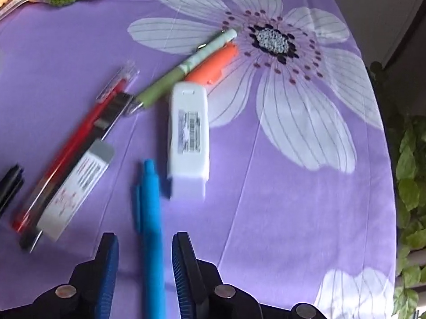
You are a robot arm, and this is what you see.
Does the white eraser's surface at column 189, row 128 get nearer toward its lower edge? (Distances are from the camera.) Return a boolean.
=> True
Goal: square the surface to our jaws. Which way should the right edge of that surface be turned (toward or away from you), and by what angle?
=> Turn it 5 deg away from me
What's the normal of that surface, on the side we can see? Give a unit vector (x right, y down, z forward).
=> [0.14, -0.36, -0.92]
